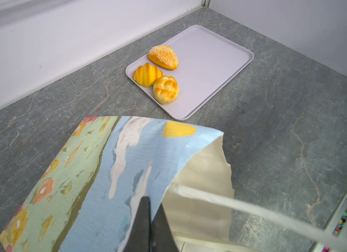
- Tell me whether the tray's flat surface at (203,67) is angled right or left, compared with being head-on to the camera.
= right
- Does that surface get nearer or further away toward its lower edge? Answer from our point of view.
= nearer
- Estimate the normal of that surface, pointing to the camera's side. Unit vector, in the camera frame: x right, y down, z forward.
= [0.11, -0.48, -0.87]
